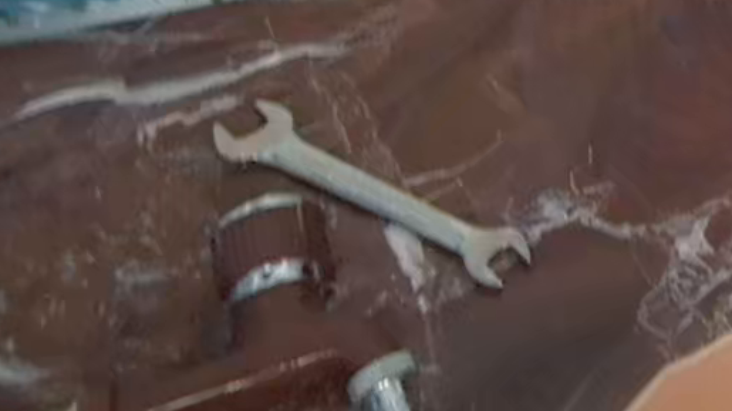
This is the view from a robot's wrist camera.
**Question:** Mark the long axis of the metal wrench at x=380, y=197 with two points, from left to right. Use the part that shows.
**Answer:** x=220, y=117 and x=524, y=269

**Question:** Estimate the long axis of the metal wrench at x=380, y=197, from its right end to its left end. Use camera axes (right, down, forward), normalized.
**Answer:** [-0.79, -0.47, 0.40]

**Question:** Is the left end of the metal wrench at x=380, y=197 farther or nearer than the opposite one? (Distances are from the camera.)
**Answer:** farther

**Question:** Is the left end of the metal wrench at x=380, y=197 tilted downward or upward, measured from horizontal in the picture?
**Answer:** upward

